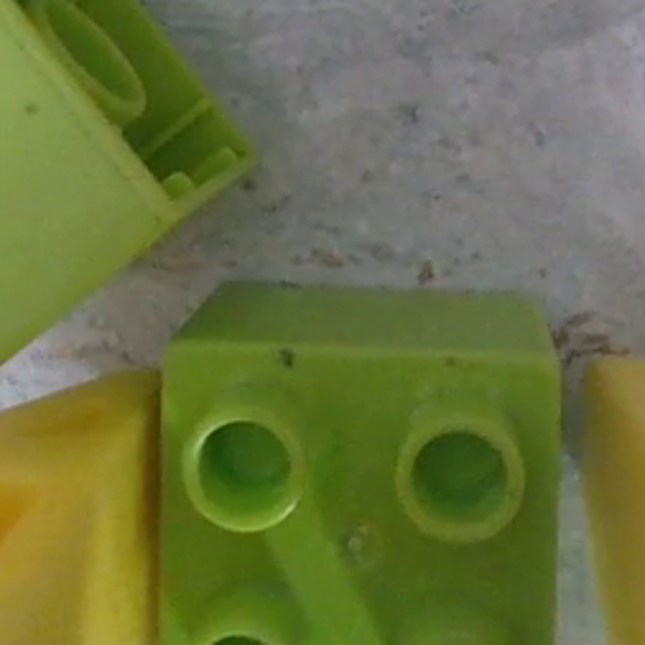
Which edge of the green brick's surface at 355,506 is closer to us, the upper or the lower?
upper

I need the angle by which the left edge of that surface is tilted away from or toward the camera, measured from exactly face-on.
away by 3°

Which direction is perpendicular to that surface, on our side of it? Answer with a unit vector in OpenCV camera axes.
(-0.08, 0.27, -0.96)

